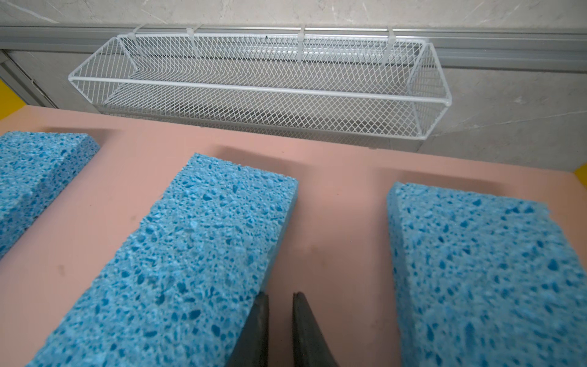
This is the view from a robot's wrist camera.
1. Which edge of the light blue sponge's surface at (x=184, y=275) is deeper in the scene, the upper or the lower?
Upper
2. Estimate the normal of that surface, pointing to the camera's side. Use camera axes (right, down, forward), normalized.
(0.02, -0.62, -0.78)
